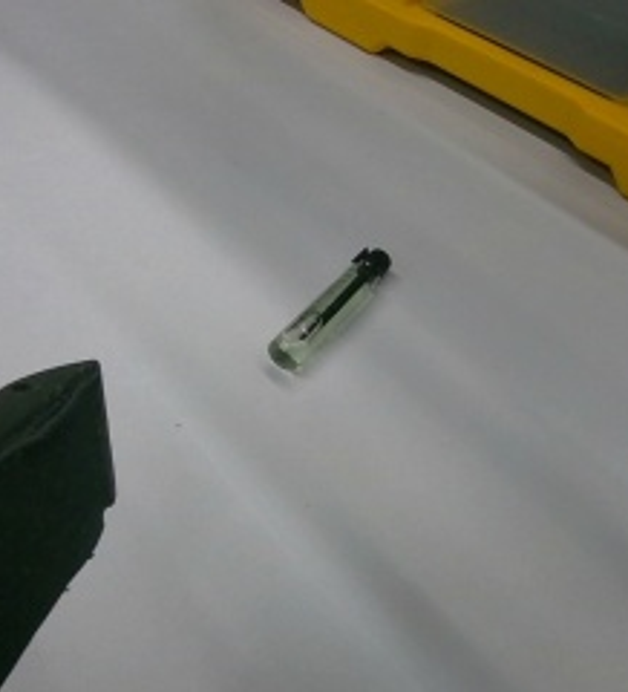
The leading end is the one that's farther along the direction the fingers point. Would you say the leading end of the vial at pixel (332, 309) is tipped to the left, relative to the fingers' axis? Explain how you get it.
Ends: upper (385, 252); lower (279, 365)
Axis, lower to upper (right, down, forward): (0.58, -0.63, 0.51)
Fingers: (0.06, -0.31, 0.95)
Result: No.
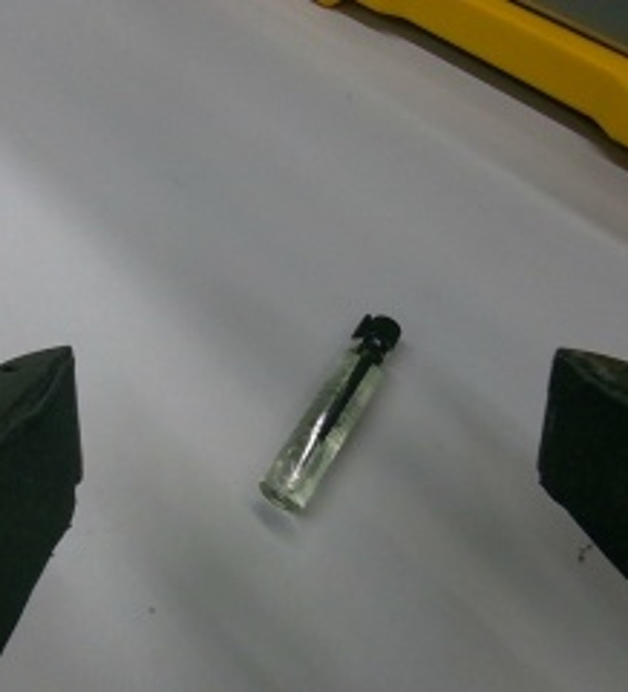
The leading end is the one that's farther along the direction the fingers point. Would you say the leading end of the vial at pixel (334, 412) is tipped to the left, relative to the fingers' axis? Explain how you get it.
Ends: upper (391, 319); lower (276, 505)
Axis, lower to upper (right, down, forward): (0.49, -0.73, 0.48)
Fingers: (-0.09, -0.31, 0.95)
Result: No.
